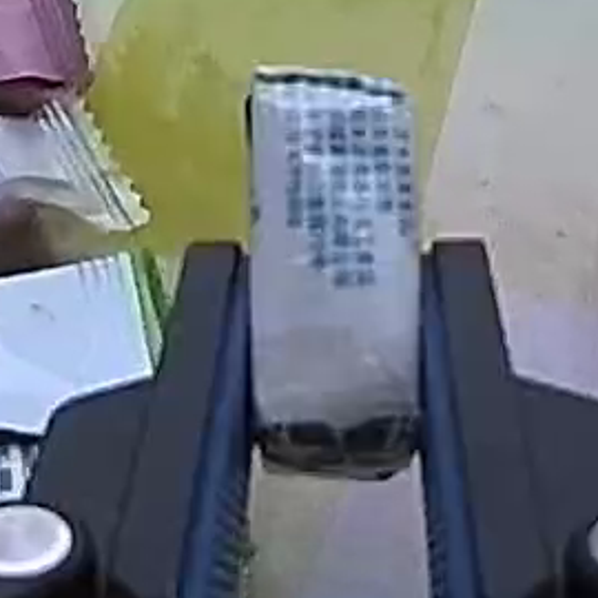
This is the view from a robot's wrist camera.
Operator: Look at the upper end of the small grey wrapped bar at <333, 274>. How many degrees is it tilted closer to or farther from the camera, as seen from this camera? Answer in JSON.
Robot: {"direction": "farther", "degrees": 22}
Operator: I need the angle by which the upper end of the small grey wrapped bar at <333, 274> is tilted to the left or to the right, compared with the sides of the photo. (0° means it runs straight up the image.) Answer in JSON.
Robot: {"direction": "none", "degrees": 0}
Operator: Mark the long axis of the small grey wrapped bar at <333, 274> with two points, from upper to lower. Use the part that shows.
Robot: <333, 66> and <333, 480>
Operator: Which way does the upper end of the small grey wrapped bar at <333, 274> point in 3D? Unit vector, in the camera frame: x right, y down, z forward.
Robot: [0.01, -0.94, 0.34]
